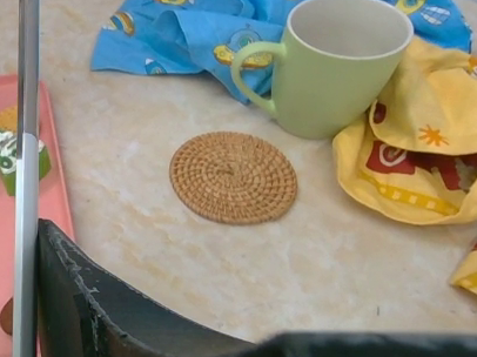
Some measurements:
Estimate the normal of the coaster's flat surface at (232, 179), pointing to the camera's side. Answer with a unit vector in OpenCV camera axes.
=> (0.16, -0.61, -0.78)
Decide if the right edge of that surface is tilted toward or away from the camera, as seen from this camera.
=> Away.
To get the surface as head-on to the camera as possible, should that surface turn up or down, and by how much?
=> Turn it down by 38°.
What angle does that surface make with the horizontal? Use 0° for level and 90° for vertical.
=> 1°.
